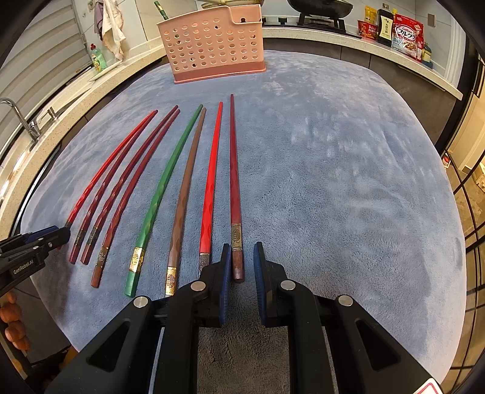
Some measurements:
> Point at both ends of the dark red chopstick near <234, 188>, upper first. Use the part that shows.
<232, 94> and <238, 282>
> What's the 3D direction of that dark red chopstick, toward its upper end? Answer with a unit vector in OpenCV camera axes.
[-0.05, -0.83, 0.56]
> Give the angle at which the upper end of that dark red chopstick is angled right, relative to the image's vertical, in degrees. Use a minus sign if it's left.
-2
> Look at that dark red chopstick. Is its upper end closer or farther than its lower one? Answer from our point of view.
Farther
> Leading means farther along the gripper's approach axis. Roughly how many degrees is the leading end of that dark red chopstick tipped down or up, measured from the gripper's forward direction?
Up by 43°
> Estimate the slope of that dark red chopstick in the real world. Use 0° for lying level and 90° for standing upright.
0°
